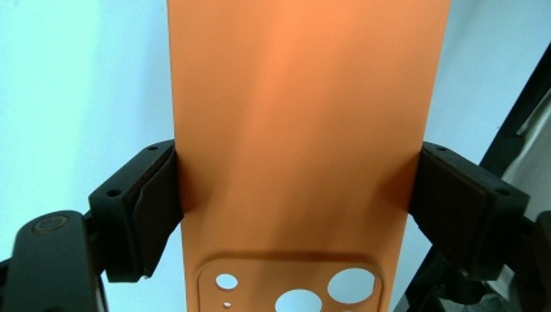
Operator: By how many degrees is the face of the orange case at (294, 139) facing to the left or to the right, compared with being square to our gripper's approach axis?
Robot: 0°.
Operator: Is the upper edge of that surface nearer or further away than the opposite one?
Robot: Nearer.
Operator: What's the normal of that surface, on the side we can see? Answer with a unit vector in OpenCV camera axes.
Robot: (0.00, 0.30, -0.95)
